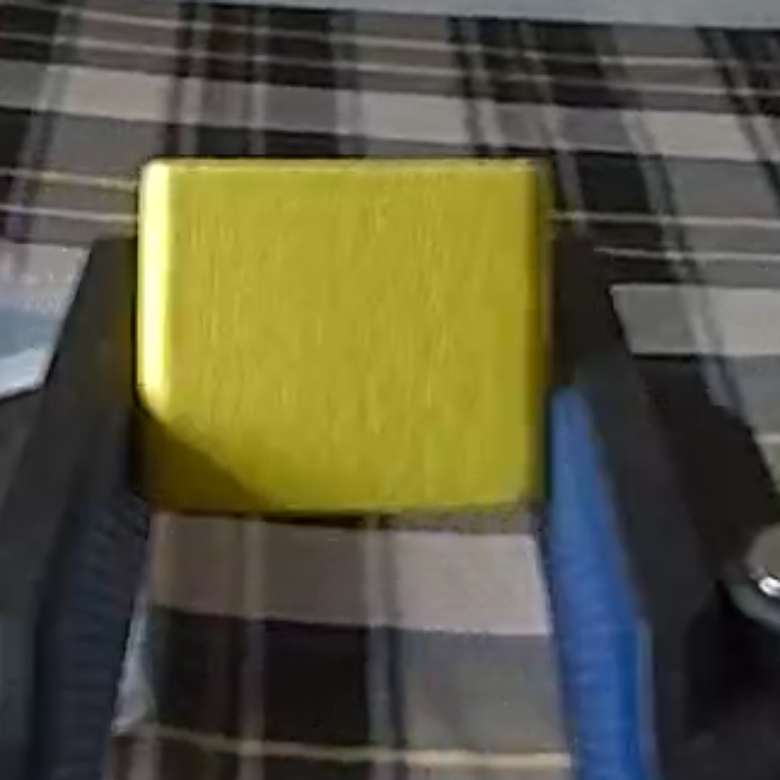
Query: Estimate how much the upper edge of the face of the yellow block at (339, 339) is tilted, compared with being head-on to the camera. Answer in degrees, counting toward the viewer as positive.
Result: 6
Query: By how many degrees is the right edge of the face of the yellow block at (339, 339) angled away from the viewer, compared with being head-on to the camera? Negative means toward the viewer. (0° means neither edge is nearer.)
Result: 1
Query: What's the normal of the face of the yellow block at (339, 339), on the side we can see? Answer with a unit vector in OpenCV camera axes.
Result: (0.05, 0.14, -0.99)
